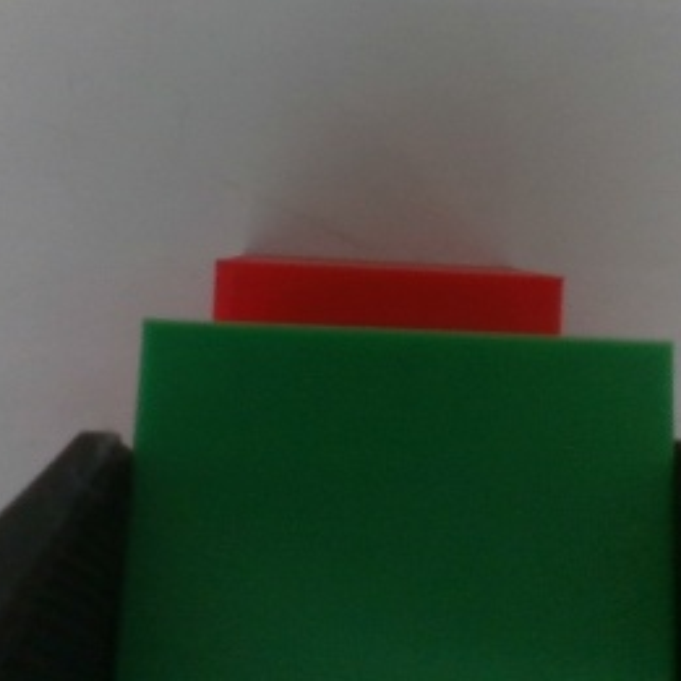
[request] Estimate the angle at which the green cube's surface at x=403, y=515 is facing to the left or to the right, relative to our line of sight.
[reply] 3° to the right.
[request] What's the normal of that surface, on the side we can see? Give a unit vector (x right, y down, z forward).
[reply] (-0.01, -0.12, -0.99)
